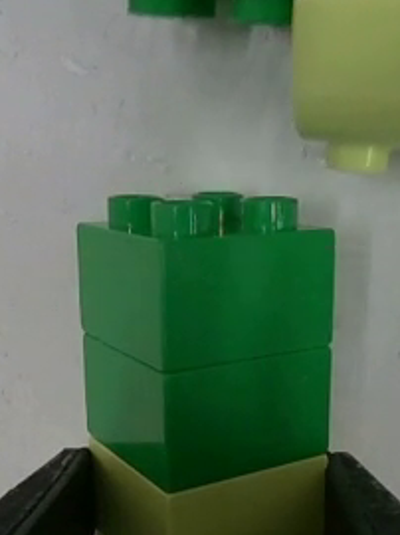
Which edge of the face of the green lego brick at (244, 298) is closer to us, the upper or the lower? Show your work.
Normal (right, down, forward): [0.45, 0.13, -0.88]
Result: The upper edge.
